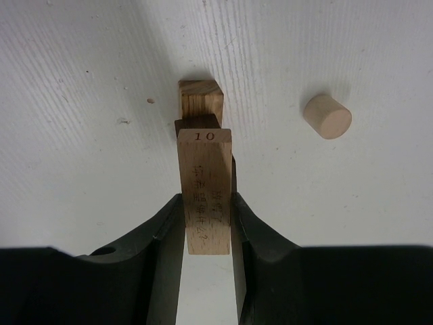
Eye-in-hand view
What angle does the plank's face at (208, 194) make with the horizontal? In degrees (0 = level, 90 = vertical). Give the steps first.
Normal (right, down, forward): [-0.02, 0.47, -0.88]
Up: [0.19, 0.58, -0.79]
Result: 15 degrees
